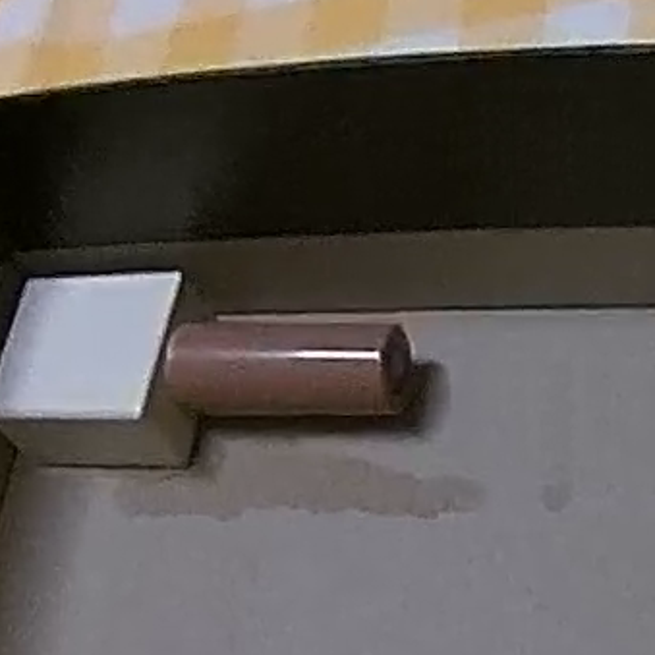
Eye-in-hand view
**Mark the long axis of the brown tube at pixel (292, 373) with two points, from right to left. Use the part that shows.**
(422, 377) and (163, 370)

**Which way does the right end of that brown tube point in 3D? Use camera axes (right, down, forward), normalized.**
x=0.92, y=0.02, z=-0.40

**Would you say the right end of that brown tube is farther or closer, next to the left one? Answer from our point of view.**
Closer.

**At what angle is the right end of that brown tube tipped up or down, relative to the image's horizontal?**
Down by 2°.

